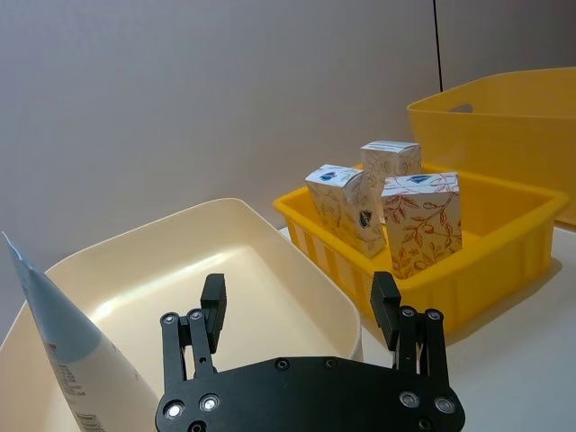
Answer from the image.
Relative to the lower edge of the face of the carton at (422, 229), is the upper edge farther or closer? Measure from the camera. Closer.
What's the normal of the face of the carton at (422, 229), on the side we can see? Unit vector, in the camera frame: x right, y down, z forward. [-0.36, 0.53, -0.77]
